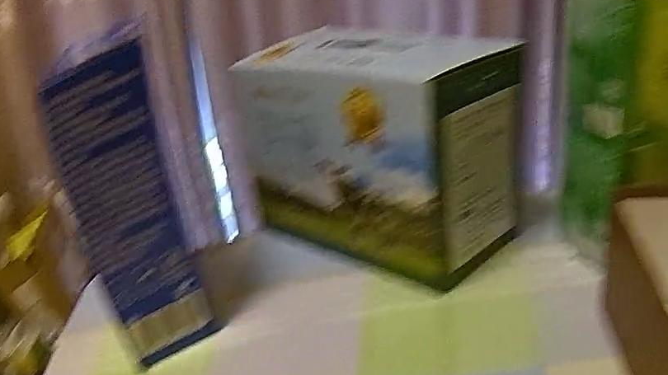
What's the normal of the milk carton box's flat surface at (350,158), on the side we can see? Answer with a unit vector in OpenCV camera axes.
x=-0.72, y=0.41, z=-0.56
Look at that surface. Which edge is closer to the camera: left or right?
right
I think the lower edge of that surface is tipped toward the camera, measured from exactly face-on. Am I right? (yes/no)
no
